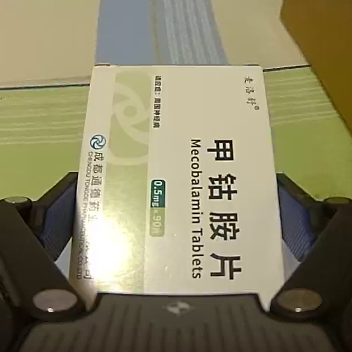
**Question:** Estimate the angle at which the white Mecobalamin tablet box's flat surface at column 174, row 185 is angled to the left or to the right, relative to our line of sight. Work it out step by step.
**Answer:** Normal (right, down, forward): x=0.01, y=-0.38, z=-0.92
Result: 1° to the right

